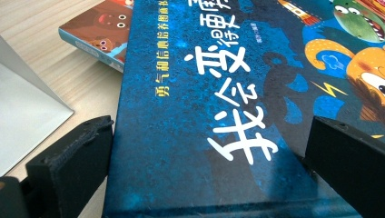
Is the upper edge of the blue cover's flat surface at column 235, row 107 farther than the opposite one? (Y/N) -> Y
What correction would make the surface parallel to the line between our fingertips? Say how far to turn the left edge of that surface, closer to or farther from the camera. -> Turn it 7° farther from the camera
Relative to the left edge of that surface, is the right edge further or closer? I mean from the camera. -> Further
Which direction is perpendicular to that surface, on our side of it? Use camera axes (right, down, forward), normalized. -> [0.11, -0.54, -0.84]
